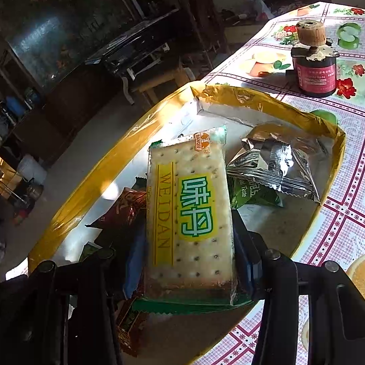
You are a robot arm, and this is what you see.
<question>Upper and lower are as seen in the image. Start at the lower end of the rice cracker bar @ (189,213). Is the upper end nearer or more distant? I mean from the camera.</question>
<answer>more distant</answer>
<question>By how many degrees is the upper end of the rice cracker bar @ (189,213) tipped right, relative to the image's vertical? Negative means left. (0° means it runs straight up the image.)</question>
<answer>-1</answer>
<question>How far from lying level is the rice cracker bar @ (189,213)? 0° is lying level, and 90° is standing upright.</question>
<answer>7°</answer>
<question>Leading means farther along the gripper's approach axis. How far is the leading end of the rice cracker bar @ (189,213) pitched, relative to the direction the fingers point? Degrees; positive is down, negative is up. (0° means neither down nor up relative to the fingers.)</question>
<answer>-43</answer>
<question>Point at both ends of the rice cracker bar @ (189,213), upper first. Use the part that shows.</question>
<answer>(188,126) and (190,300)</answer>
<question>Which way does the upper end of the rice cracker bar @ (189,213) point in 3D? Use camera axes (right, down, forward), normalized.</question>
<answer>(0.00, -0.90, 0.44)</answer>
